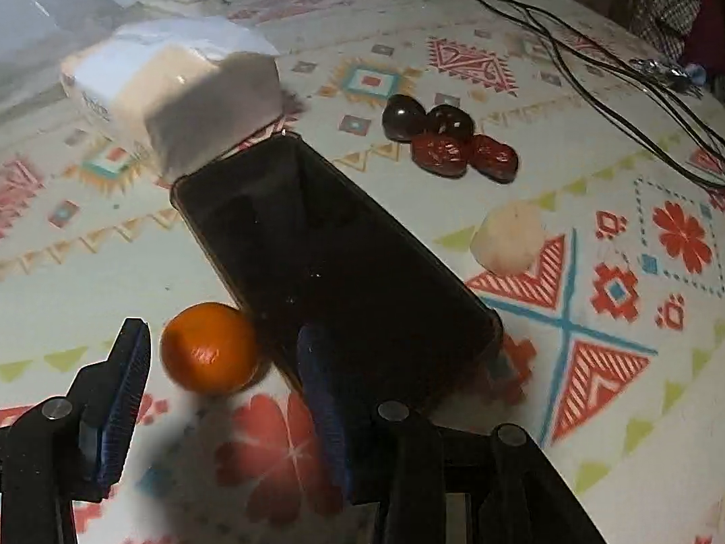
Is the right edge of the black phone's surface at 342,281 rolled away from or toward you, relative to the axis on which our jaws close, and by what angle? toward by 14°
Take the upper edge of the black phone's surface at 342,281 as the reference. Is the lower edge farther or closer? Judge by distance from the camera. closer
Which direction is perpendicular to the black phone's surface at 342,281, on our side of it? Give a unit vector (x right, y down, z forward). (0.03, -0.57, -0.82)
